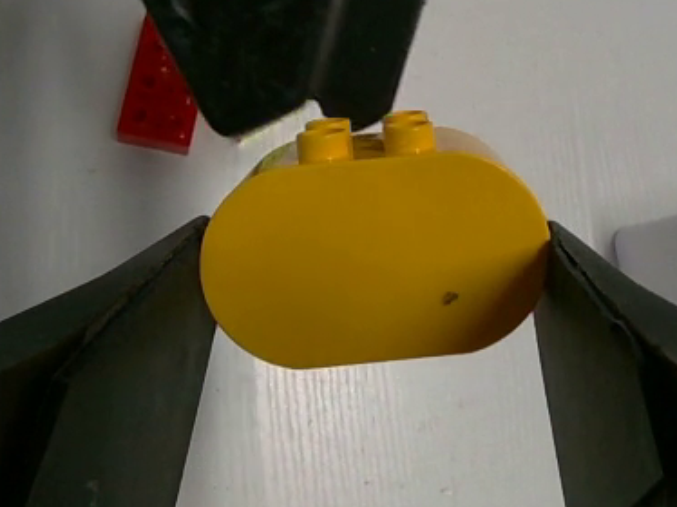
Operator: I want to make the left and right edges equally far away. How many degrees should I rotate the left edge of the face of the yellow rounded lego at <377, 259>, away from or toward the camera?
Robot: 0 deg
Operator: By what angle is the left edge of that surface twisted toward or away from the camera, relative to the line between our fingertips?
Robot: toward by 3 deg
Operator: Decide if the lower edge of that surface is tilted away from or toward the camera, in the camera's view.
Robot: away
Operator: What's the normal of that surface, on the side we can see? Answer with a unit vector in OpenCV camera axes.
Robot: x=-0.05, y=0.32, z=-0.95
